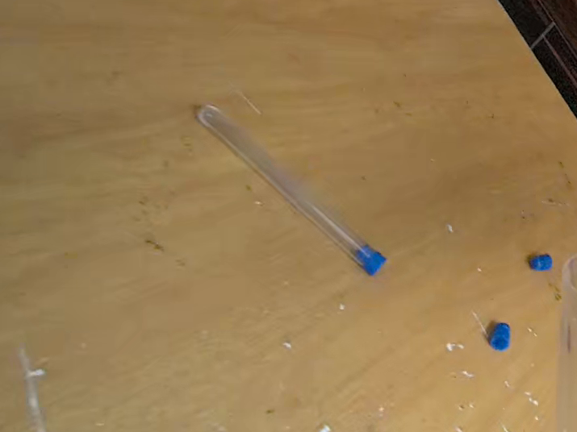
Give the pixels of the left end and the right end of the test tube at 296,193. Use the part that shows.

201,106 and 378,270

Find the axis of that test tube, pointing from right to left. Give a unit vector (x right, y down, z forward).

[-0.72, -0.69, 0.10]

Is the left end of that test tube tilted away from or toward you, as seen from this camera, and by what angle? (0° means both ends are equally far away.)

7° away.

